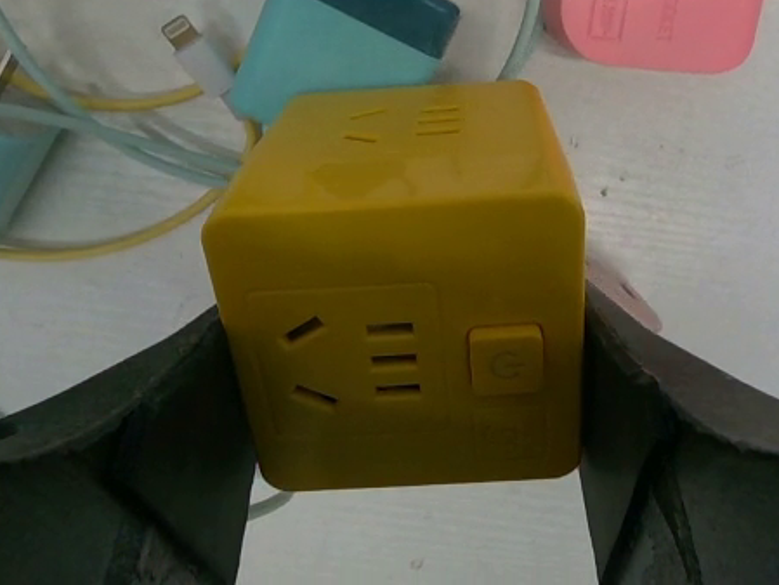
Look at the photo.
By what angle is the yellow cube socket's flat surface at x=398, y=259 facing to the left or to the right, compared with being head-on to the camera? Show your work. Normal (right, down, forward): x=-0.07, y=0.55, z=-0.83
Result: 4° to the left
